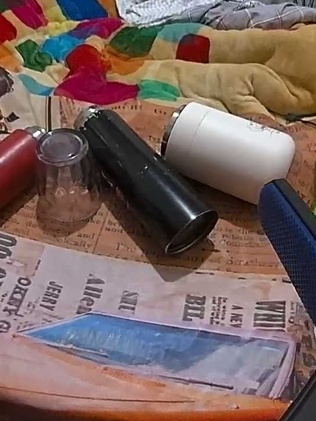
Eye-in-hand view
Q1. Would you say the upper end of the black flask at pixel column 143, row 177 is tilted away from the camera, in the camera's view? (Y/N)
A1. Y

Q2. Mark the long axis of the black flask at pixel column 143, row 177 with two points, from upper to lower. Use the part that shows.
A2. column 84, row 112 and column 202, row 241

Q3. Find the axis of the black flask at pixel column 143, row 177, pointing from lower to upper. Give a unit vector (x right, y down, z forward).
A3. (-0.58, -0.66, 0.47)

